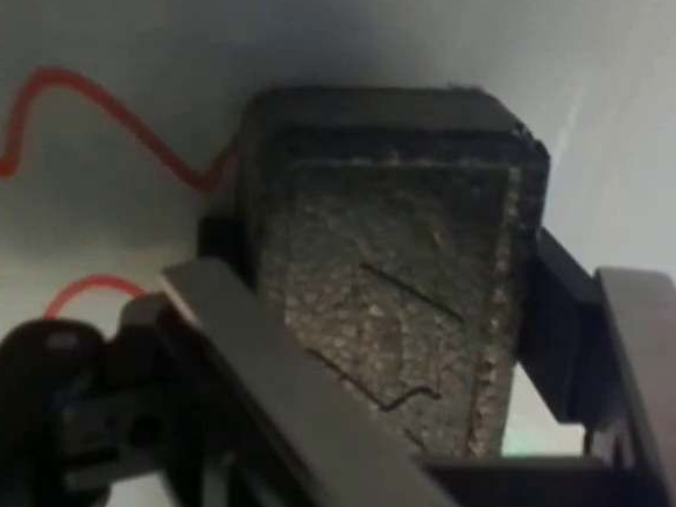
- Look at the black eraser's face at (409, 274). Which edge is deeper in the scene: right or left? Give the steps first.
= Normal (right, down, forward): (0.20, 0.42, -0.88)
Result: right
